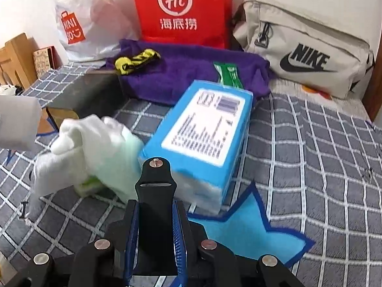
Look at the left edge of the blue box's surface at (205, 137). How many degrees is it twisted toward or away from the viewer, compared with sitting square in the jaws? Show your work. Normal (right, down, forward): [0.00, -0.66, -0.75]
Line between the fingertips: [0.98, 0.01, 0.18]
Result: 8 degrees away
